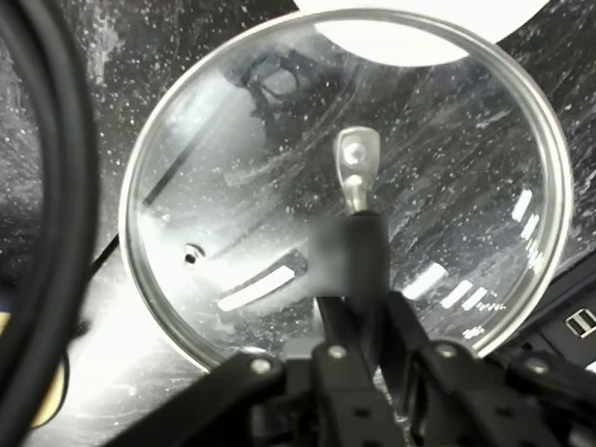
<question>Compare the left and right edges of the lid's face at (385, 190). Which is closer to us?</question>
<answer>left</answer>
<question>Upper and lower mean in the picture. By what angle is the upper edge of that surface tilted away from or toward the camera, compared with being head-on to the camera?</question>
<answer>toward by 26 degrees</answer>
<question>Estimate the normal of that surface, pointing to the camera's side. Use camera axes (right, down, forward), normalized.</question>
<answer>[0.07, 0.47, -0.88]</answer>
